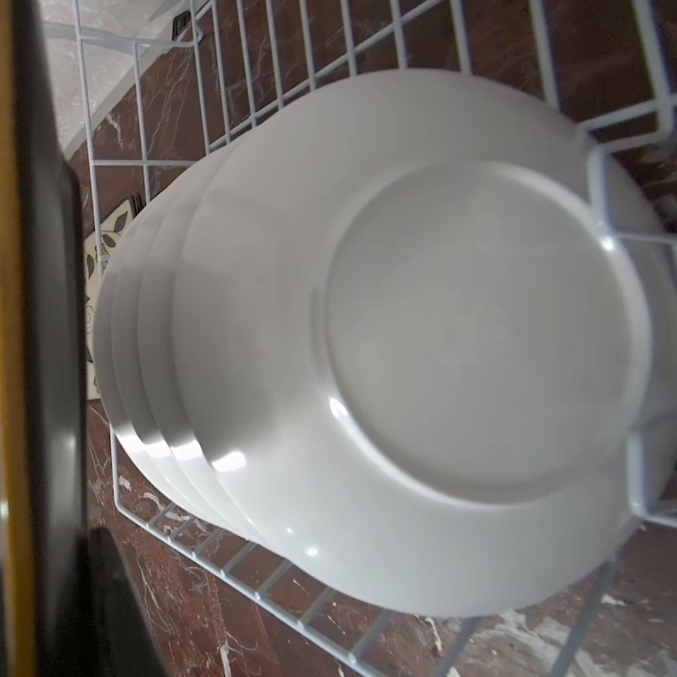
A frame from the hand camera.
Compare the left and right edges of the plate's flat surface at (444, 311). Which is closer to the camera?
left
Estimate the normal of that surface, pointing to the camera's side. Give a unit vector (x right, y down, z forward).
x=0.52, y=-0.04, z=-0.85
